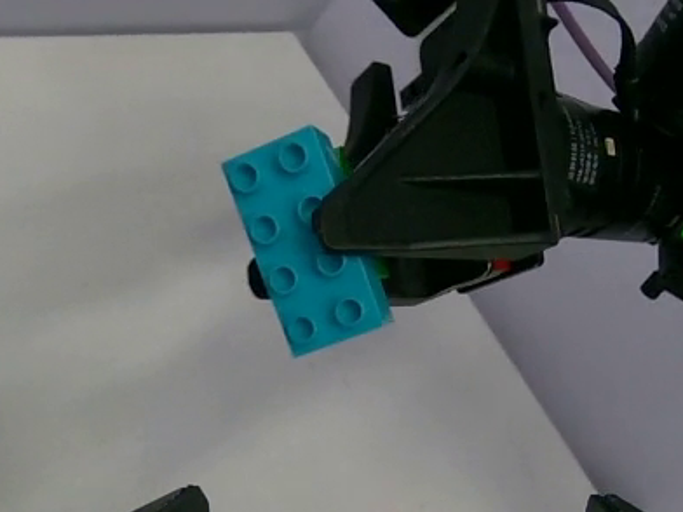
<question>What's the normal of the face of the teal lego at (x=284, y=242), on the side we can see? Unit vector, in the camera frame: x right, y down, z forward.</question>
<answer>x=-0.26, y=-0.08, z=-0.96</answer>
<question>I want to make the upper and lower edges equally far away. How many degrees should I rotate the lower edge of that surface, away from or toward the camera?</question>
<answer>Turn it away from the camera by 6°.</answer>
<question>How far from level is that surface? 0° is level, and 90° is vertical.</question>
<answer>66°.</answer>
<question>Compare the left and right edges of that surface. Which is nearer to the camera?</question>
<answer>The right edge.</answer>
